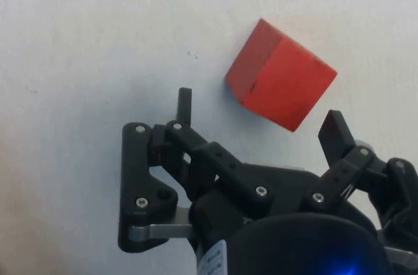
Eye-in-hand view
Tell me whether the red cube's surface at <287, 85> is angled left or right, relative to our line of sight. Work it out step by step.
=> Normal (right, down, forward): [0.17, 0.49, -0.86]
Result: Right
